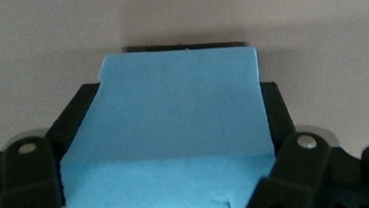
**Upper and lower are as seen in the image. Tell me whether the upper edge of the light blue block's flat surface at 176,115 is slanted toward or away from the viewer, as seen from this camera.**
away

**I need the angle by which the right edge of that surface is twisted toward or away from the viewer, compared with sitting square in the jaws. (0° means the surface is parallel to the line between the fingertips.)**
1° toward

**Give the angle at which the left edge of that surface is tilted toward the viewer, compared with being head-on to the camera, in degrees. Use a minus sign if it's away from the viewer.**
-6

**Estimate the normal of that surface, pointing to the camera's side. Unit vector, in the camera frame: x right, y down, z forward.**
(-0.06, -0.80, -0.59)

